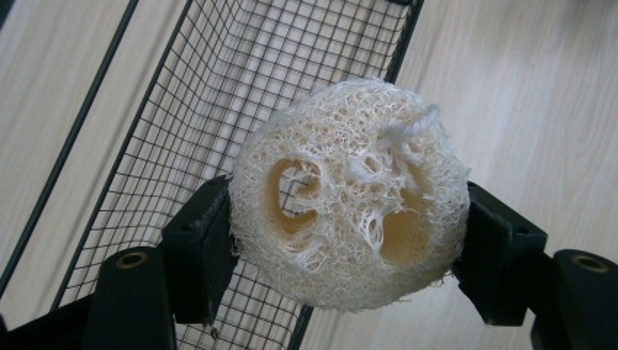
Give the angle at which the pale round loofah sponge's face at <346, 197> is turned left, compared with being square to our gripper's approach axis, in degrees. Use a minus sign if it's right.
-2
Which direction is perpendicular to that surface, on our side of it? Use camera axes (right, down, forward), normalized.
x=0.03, y=0.05, z=-1.00
